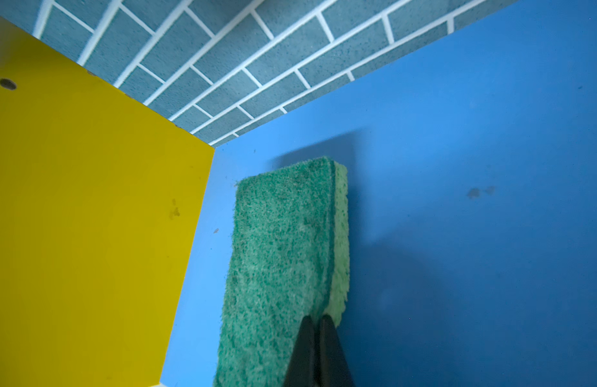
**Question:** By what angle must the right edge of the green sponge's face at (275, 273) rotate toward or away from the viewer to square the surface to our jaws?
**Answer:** turn it away from the viewer by 33 degrees

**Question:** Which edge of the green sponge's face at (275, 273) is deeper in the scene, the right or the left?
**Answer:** the left edge

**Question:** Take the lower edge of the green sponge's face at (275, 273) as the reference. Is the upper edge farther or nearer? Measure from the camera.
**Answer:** farther

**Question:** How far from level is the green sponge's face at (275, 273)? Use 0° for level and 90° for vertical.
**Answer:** 0 degrees

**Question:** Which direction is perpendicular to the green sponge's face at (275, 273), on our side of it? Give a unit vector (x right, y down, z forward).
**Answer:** [-0.59, -0.37, -0.72]

